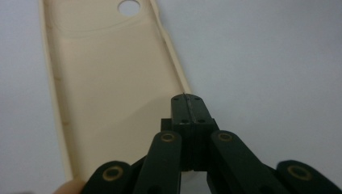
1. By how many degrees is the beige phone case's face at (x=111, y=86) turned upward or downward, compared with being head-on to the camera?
24 deg up.
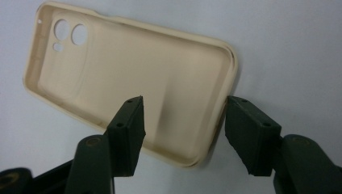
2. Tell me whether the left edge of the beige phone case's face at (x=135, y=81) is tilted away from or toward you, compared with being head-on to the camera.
Away.
